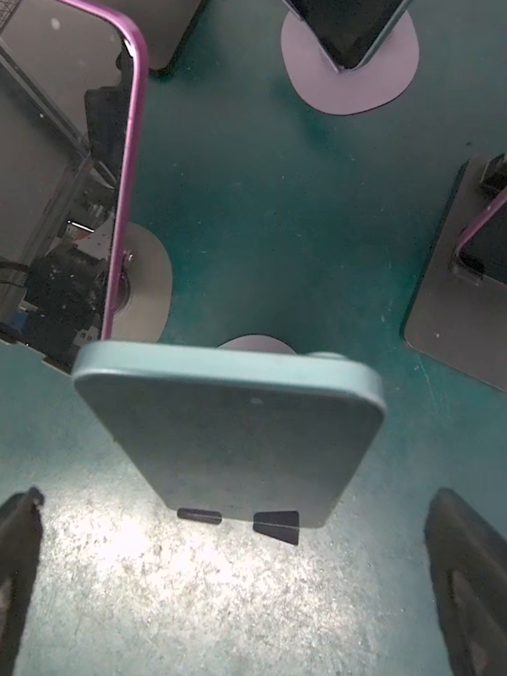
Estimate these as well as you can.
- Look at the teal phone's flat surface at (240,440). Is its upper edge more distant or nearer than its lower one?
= Nearer.
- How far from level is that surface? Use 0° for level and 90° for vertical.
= 60 deg.
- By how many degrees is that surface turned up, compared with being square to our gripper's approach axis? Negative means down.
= -25
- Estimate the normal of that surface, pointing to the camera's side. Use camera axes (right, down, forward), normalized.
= (-0.07, 0.87, -0.49)
